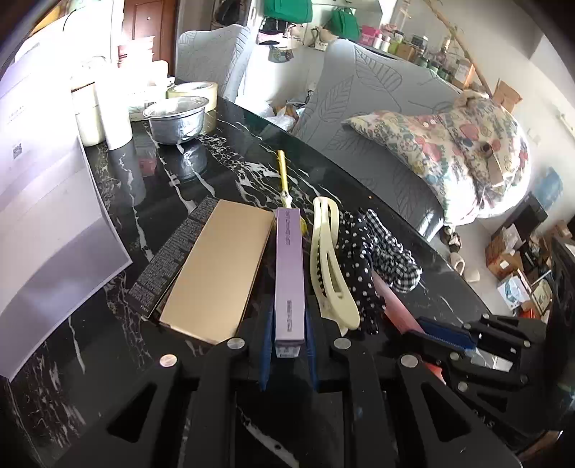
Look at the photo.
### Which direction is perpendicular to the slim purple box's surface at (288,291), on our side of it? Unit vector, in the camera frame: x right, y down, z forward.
x=0.07, y=-0.64, z=-0.77

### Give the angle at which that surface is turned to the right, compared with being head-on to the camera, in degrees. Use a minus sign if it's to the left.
5

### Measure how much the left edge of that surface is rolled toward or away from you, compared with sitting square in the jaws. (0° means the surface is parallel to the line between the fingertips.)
toward me by 3 deg

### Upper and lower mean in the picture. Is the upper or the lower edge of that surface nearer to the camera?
the lower edge

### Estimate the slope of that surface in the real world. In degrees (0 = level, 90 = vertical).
6 deg

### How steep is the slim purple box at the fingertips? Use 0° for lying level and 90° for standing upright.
0 deg

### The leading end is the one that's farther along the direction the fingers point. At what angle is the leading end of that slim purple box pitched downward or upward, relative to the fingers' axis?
upward by 38 deg

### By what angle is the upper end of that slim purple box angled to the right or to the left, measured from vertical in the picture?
to the left by 1 deg

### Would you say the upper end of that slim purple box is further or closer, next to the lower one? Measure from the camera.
further

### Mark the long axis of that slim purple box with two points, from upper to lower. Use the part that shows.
(287,207) and (291,358)

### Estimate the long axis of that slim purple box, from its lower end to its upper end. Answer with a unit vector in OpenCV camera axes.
x=-0.02, y=-0.77, z=0.64

